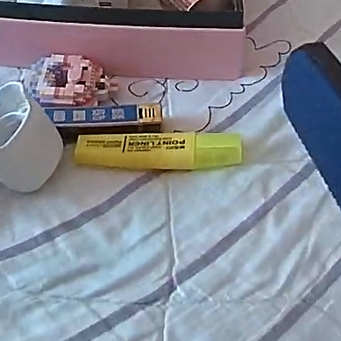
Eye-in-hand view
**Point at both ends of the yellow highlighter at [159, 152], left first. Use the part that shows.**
[73, 149] and [245, 150]

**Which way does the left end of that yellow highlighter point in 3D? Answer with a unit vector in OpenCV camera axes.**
(-1.00, -0.03, 0.06)

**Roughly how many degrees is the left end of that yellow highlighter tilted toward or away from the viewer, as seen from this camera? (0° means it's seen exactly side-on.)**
Away by 5°.

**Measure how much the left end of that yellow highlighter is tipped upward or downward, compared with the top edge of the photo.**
0°.

